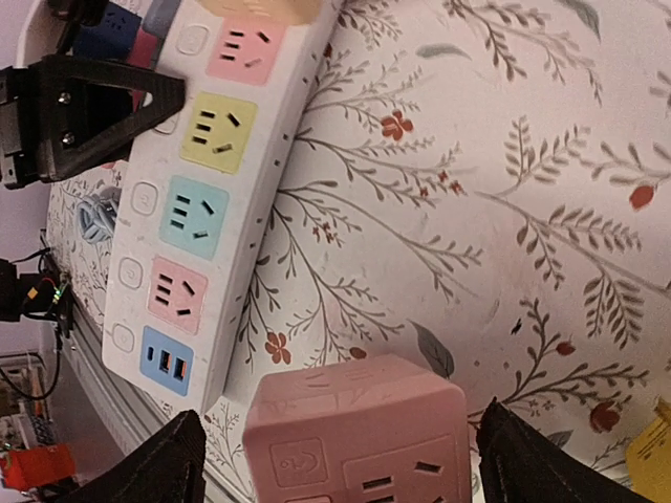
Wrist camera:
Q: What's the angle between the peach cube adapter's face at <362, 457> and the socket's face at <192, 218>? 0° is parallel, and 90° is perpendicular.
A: 25°
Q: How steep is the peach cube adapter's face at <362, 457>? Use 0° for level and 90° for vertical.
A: 40°
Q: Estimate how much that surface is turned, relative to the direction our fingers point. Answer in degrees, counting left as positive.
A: -7
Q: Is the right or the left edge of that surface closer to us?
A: left
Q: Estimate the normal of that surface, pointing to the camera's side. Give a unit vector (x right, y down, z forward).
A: x=0.09, y=-0.19, z=-0.98
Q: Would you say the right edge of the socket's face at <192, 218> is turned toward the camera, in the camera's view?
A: yes
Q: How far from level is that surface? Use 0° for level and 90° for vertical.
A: 27°
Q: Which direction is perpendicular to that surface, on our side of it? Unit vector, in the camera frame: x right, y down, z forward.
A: x=-0.15, y=0.17, z=-0.97
